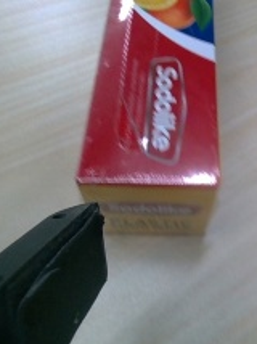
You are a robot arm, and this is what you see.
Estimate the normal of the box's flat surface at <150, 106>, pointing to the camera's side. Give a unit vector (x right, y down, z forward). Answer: x=-0.11, y=-0.46, z=-0.88
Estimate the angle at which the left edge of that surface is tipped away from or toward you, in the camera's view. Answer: 3 degrees away
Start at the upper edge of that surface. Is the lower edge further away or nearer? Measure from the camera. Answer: nearer
